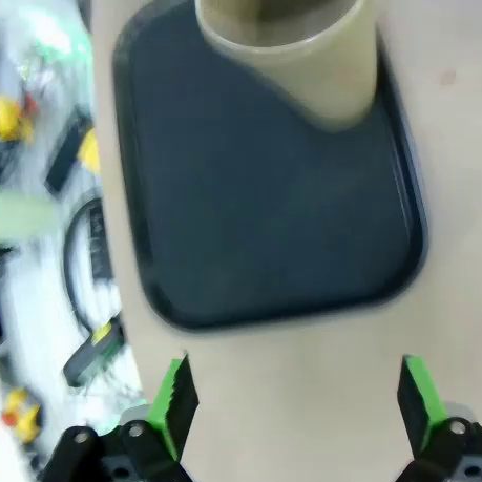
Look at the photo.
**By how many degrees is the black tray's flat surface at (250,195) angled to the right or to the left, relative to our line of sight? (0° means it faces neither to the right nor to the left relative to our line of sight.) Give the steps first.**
Normal (right, down, forward): [-0.41, 0.05, -0.91]
Result: 23 degrees to the left

